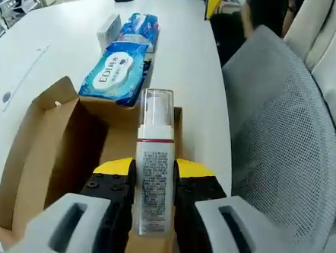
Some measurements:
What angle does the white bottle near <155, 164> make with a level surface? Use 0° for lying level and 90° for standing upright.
12°
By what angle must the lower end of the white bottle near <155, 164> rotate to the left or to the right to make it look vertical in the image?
Turn it right by 3°
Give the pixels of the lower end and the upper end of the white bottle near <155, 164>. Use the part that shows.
<151, 236> and <159, 90>
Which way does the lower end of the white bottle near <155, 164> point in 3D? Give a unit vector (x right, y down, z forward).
[-0.02, 0.97, -0.23]
